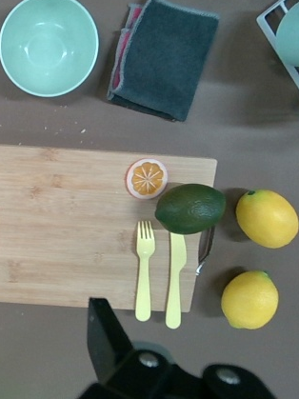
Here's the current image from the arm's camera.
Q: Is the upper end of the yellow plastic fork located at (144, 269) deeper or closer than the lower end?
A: Closer
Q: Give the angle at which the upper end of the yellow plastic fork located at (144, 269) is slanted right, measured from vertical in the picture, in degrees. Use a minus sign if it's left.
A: 2
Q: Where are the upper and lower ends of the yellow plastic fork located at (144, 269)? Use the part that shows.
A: (145, 221) and (142, 320)
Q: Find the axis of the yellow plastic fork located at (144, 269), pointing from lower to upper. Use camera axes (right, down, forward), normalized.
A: (0.04, -0.94, -0.34)
